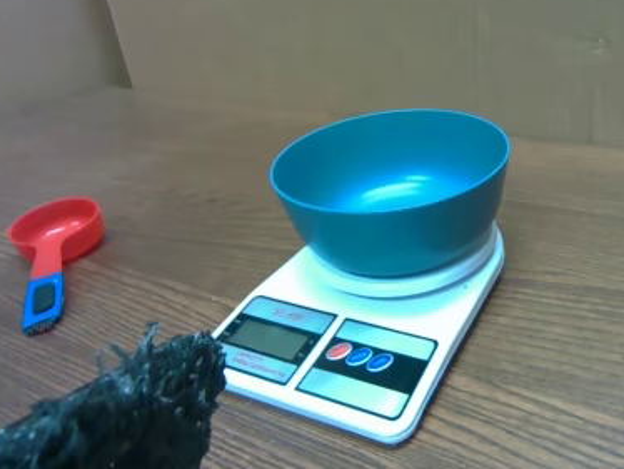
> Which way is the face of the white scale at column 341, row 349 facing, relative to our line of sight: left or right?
left
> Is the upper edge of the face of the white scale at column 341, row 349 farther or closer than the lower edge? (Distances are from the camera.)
farther
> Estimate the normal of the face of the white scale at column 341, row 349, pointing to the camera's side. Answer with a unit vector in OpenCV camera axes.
(-0.25, -0.78, -0.58)
